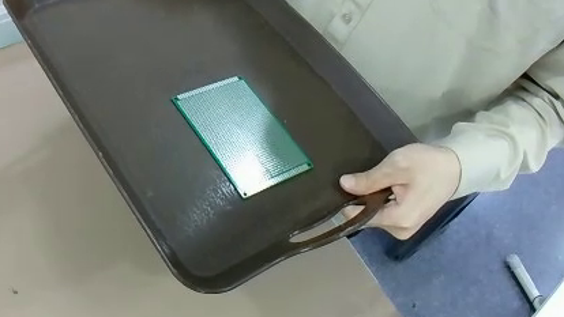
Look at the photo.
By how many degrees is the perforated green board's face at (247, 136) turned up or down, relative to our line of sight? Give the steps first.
Normal (right, down, forward): [0.30, -0.57, -0.77]
Result: 38° up
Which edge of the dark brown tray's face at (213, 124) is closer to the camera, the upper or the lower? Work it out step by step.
Normal (right, down, forward): [0.30, -0.56, -0.77]
Result: Lower
